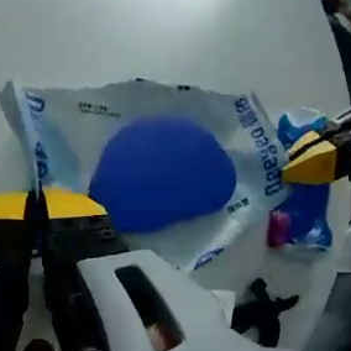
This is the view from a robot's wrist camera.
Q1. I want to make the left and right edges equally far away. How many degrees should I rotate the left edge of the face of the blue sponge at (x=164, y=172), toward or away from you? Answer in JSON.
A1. {"turn": "away", "degrees": 31}

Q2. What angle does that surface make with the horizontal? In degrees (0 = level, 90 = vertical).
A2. 4°.

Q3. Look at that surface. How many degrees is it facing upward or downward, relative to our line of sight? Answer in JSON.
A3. {"direction": "up", "degrees": 15}

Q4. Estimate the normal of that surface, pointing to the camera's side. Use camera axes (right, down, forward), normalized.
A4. (0.54, -0.22, -0.81)

